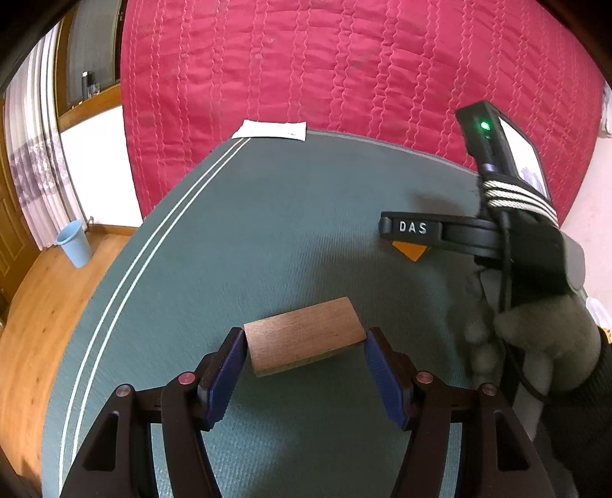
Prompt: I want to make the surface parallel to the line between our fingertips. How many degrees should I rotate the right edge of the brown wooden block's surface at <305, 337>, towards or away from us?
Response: Turn it 1 degree towards us.

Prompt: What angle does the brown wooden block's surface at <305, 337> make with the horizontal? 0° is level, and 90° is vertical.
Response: 7 degrees.

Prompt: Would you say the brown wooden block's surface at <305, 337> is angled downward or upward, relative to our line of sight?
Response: Up.

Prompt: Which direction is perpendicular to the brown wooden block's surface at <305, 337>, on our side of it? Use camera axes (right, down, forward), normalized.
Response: (0.03, -0.66, -0.75)

